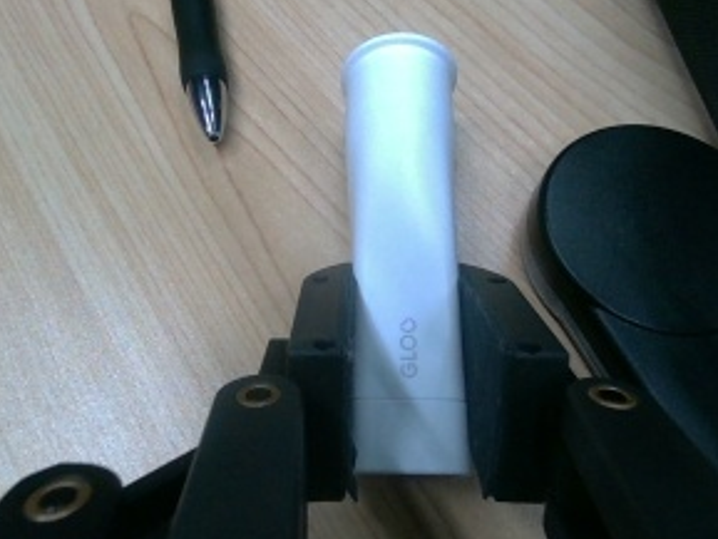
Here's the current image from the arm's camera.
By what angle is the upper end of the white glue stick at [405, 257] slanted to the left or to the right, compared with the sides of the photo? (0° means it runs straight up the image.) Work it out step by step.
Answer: Ends: upper [399, 32]; lower [411, 473]
Result: to the left by 2°
